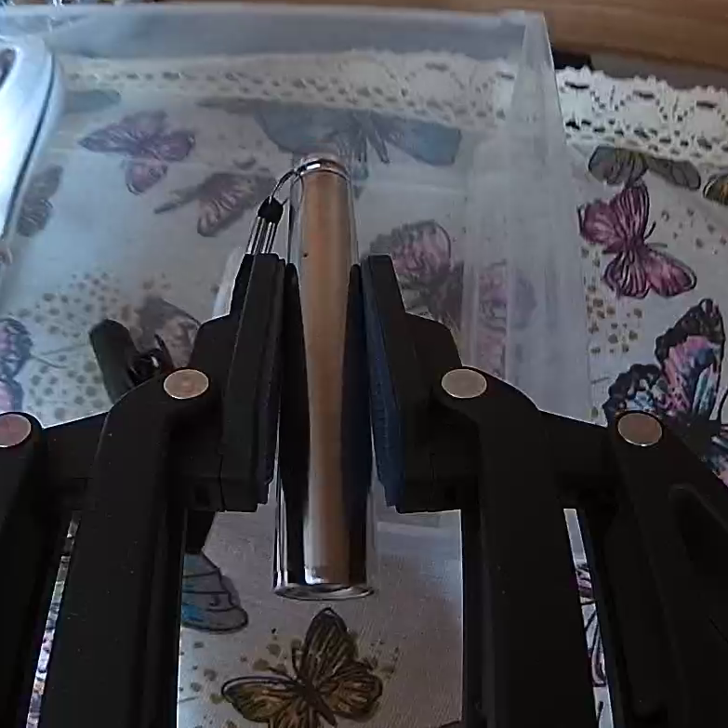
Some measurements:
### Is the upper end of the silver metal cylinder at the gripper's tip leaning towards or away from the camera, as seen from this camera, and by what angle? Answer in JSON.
{"direction": "away", "degrees": 29}

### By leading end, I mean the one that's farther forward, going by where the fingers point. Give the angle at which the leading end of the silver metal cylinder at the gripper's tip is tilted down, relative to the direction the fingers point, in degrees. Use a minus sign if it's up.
-26

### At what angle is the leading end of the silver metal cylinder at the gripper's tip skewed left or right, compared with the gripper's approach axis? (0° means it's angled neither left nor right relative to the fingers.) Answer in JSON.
{"direction": "left", "degrees": 1}

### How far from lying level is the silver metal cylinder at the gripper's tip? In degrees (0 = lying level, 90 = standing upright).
3 degrees

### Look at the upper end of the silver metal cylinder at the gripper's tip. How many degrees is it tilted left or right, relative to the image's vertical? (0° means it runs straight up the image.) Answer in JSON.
{"direction": "left", "degrees": 2}

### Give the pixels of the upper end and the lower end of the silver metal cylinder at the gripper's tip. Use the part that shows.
[320, 158] and [334, 599]

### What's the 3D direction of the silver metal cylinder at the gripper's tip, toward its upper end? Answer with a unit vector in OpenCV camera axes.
(-0.07, -0.90, 0.44)

